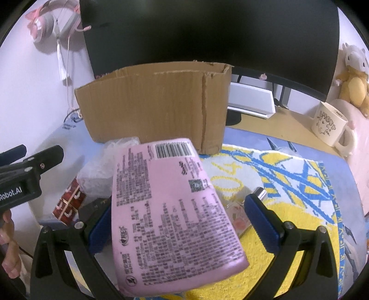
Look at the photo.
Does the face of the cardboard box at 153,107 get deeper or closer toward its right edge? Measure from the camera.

closer

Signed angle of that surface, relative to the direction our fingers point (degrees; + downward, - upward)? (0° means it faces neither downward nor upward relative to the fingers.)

30

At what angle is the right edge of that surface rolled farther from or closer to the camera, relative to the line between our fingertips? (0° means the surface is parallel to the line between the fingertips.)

closer by 14 degrees

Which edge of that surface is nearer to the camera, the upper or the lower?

upper

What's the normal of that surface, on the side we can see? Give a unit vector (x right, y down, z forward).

[-0.24, 0.67, -0.71]

